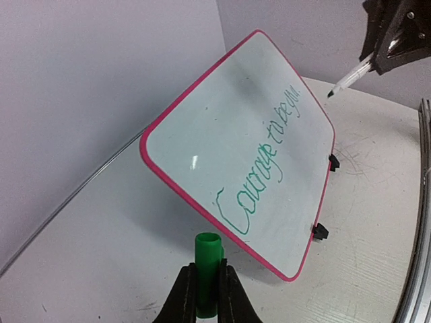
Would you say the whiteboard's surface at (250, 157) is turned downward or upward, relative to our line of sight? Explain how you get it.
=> Normal (right, down, forward): (0.57, -0.22, -0.79)
Result: up
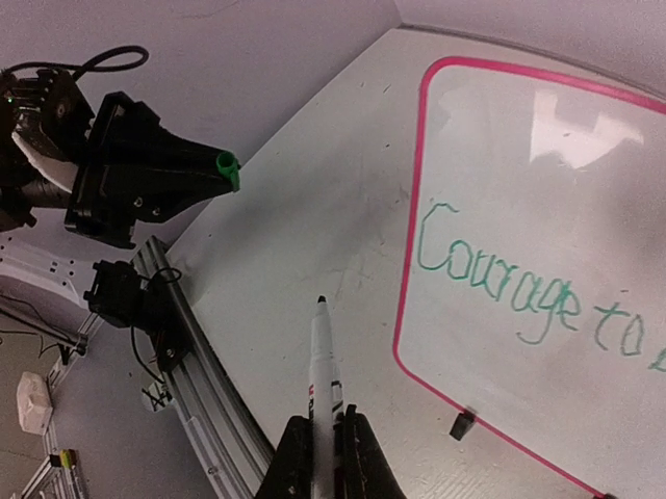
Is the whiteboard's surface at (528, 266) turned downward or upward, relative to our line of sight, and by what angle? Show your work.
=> Normal (right, down, forward): (-0.73, 0.35, -0.58)
Result: 24° down
